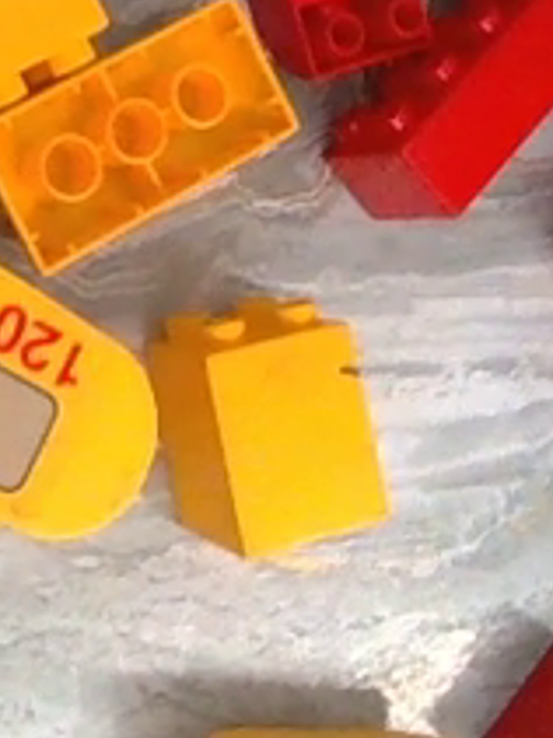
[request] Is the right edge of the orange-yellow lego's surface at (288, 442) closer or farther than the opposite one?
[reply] Farther.
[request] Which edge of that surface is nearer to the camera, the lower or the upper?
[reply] The upper edge.
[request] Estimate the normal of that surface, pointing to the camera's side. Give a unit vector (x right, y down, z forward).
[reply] [0.44, 0.10, -0.89]
